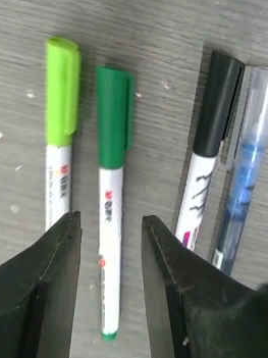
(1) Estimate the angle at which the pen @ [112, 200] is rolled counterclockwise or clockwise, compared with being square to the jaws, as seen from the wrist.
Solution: 2° clockwise
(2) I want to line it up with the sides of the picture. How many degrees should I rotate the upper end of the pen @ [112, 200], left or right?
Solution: turn it 2° left
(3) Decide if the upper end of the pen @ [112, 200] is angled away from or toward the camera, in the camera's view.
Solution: toward the camera
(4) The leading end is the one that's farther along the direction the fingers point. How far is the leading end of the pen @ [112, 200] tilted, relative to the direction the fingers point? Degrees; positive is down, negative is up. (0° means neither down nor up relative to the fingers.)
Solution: -65
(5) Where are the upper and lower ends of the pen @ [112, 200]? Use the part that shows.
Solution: [116, 67] and [107, 340]
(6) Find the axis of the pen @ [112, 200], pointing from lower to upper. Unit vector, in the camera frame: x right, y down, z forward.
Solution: (0.05, -0.90, -0.43)
